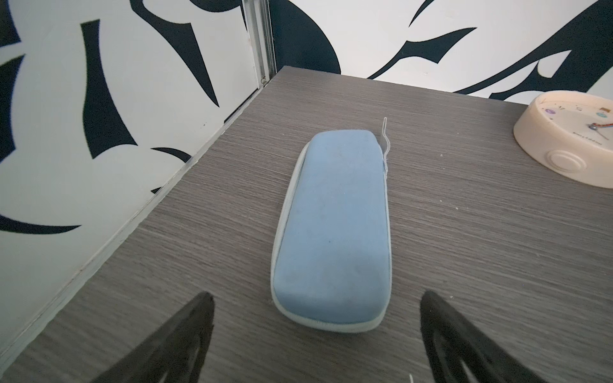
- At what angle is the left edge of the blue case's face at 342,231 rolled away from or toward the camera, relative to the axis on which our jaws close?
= 2° away
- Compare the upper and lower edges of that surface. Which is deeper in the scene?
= upper
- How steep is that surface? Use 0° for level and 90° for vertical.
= 1°
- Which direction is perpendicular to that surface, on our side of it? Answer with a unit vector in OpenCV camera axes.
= (-0.03, -0.65, -0.76)
